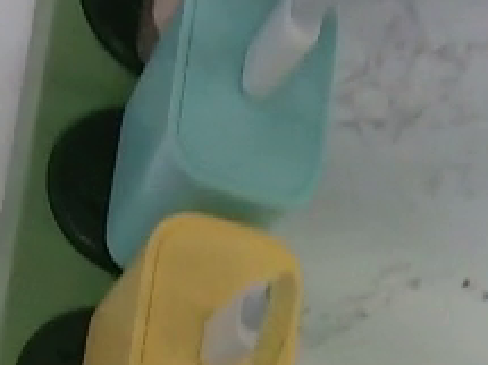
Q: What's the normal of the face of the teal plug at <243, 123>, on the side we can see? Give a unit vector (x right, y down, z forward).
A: (0.29, -0.40, -0.87)
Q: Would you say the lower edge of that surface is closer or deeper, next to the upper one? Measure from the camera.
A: closer
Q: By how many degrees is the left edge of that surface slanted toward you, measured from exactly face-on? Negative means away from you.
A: 19
